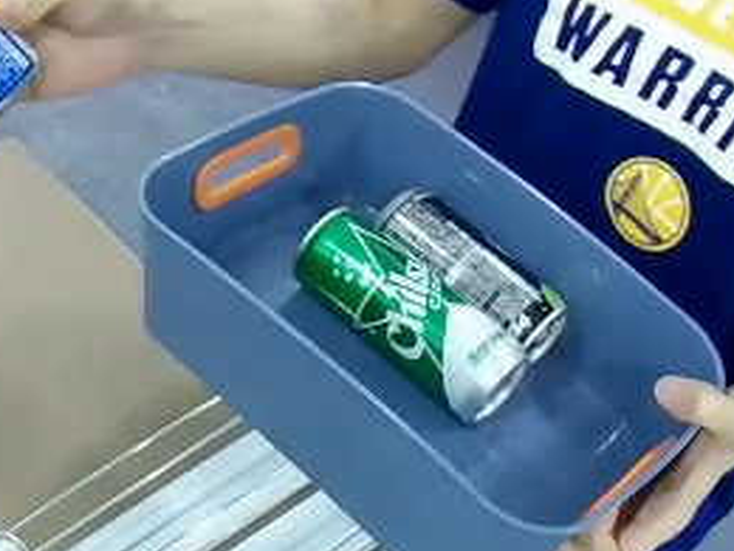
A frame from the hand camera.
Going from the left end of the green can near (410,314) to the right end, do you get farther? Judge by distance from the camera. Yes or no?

No

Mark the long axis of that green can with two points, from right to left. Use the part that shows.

(504,401) and (313,229)

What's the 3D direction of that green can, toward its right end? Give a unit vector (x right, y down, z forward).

x=0.70, y=0.62, z=-0.35

